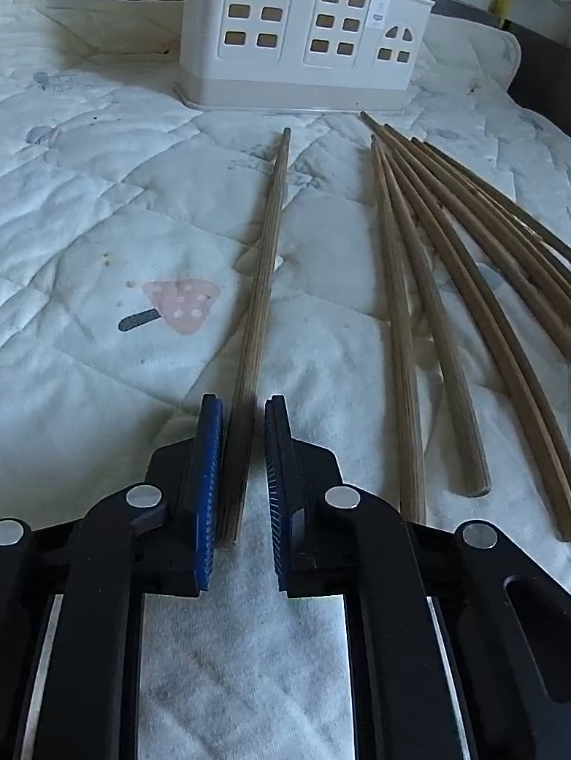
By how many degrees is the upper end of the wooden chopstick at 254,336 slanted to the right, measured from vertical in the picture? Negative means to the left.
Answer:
9
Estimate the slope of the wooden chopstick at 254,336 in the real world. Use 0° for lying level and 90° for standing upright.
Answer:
0 degrees
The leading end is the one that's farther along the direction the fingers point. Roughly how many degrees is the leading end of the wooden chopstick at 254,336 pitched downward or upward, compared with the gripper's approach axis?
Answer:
up by 28 degrees
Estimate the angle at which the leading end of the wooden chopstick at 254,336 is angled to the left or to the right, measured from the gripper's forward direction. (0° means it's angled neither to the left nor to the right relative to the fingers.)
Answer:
right by 9 degrees
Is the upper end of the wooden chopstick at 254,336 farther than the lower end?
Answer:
yes
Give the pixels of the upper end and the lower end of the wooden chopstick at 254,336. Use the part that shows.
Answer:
285,128 and 220,544
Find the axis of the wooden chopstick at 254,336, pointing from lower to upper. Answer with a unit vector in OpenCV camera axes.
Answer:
(0.07, -0.81, 0.59)
